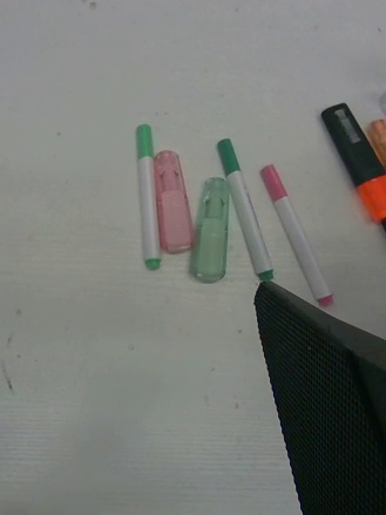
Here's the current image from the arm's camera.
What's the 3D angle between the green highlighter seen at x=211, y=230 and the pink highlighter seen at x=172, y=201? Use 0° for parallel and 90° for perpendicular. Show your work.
Ends: lower x=206, y=282; upper x=216, y=177
Axis, upper to lower (right, down, forward): (-0.10, 0.96, -0.24)
Other ends: upper x=165, y=150; lower x=179, y=252
Other axis, lower to upper: (-0.13, -0.96, 0.23)
Result: 14°
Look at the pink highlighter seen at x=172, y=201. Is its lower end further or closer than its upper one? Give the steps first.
Ends: lower x=179, y=252; upper x=165, y=150
Axis, upper to lower (right, down, forward): (0.13, 0.96, -0.23)
Result: closer
